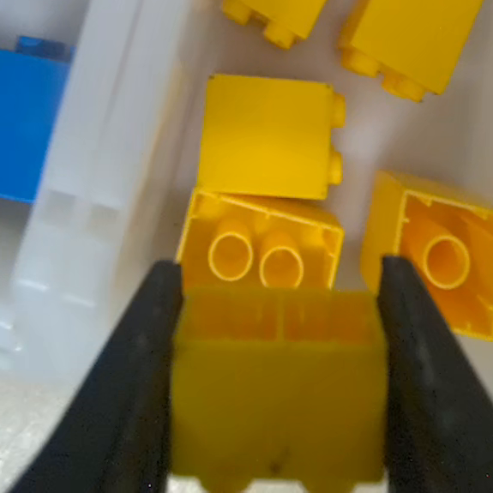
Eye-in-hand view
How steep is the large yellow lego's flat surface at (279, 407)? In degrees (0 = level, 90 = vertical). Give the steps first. Normal (right, down, forward): [-0.07, 0.28, -0.96]
Up: [-0.02, 0.26, -0.97]
Result: 4 degrees
